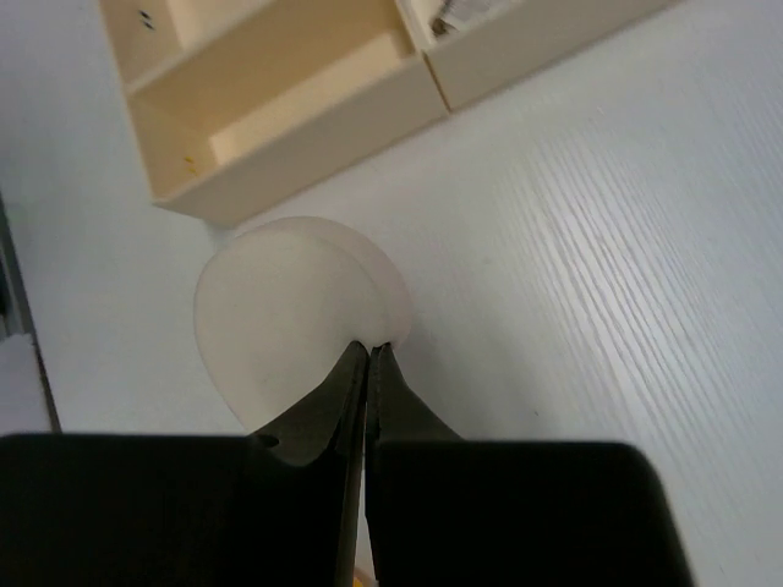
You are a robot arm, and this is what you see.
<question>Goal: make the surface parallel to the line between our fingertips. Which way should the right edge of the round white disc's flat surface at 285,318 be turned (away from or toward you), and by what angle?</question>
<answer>turn it 21° away from me</answer>
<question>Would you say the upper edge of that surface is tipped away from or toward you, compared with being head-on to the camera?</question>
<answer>toward</answer>
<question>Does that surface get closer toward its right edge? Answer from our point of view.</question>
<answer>yes</answer>
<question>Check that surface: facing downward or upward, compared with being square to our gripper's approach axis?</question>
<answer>up</answer>
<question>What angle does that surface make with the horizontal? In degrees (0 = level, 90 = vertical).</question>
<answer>22°</answer>
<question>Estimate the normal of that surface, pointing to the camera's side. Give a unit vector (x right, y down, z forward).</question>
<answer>(-0.37, 0.30, -0.88)</answer>
